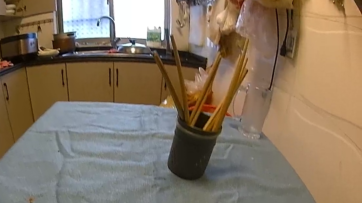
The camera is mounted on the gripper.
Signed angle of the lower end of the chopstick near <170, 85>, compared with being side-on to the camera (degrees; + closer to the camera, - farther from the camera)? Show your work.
Ends: lower <184, 120>; upper <153, 51>
Axis, upper to lower (right, down, forward): [0.29, 0.75, 0.59]
Result: -32
